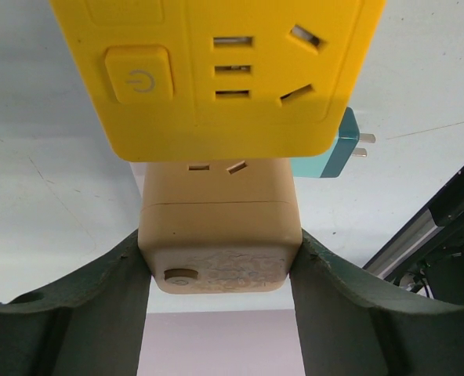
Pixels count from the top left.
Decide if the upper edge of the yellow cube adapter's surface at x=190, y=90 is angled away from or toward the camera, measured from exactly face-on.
Toward
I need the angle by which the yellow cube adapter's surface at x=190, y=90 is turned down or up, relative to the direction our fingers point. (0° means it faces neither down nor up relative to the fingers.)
Down by 6 degrees
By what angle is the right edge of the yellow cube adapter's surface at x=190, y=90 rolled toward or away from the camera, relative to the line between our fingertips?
Away by 3 degrees
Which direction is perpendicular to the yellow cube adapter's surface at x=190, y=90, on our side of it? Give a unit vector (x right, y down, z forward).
x=0.06, y=0.82, z=-0.57
